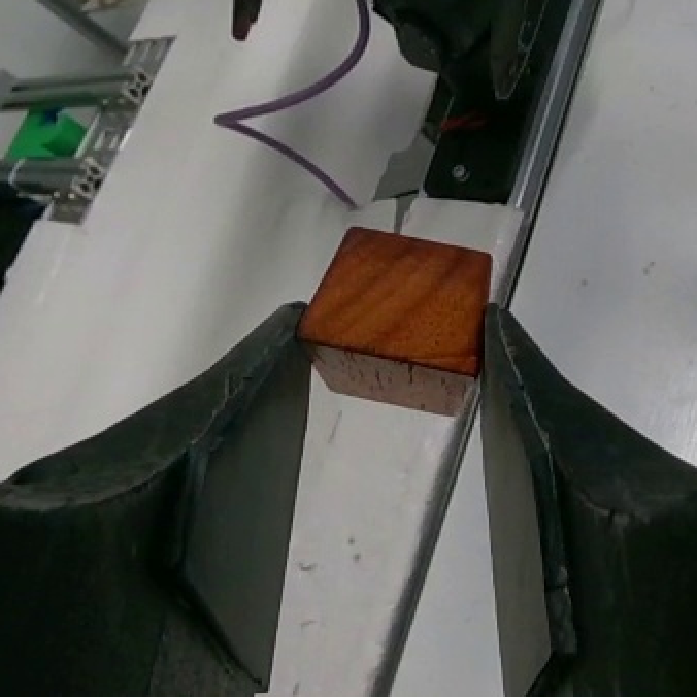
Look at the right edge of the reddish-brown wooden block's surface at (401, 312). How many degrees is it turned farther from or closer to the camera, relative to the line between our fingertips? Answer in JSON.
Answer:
{"direction": "farther", "degrees": 6}
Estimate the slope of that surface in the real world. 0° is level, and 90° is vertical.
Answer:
47 degrees
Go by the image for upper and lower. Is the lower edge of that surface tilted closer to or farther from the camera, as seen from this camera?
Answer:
closer
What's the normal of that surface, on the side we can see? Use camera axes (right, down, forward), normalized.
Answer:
[0.06, -0.80, -0.59]
